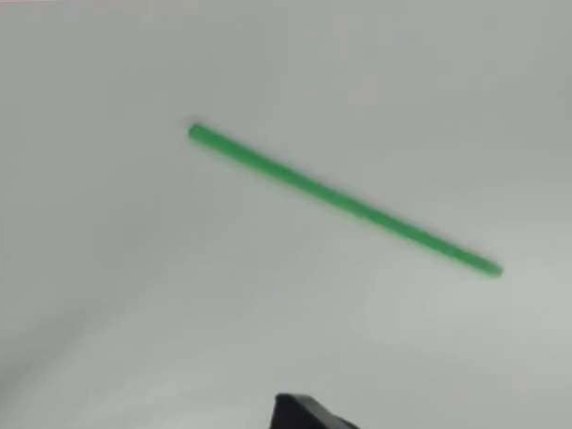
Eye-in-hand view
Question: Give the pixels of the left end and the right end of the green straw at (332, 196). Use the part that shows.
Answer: (188, 130) and (501, 274)

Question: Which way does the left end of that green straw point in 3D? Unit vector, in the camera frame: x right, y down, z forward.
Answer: (-0.73, -0.38, -0.57)

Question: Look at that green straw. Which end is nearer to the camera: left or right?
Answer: Left.

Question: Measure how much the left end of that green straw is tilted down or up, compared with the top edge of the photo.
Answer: 25 deg up.

